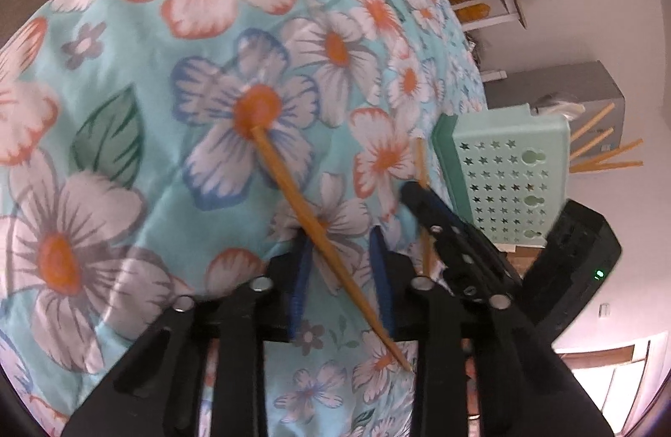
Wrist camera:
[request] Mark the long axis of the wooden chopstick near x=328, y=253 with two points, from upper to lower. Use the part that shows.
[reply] x=254, y=126 and x=410, y=372
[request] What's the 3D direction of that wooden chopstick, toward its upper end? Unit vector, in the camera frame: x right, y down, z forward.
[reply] [-0.39, -0.74, -0.55]
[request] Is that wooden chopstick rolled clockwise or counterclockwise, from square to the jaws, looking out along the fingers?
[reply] counterclockwise
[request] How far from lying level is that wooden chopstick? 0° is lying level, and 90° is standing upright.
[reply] 1°
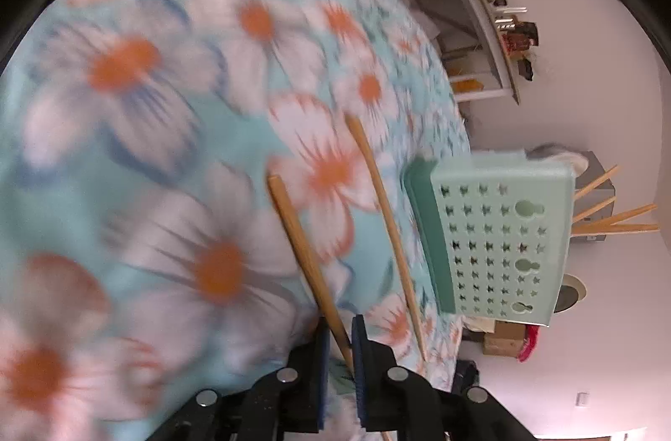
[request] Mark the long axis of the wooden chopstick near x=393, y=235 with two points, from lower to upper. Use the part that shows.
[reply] x=424, y=361 and x=351, y=111
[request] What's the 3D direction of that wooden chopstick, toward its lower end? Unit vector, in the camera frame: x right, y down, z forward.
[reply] [0.36, 0.80, 0.48]
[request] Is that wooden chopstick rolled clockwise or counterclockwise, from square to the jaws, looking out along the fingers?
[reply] counterclockwise
